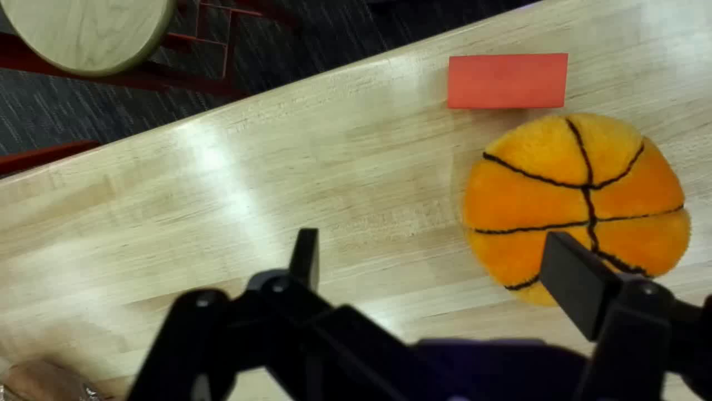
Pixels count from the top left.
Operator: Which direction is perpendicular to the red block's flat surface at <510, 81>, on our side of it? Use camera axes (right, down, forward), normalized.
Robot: [-0.15, 0.22, -0.96]
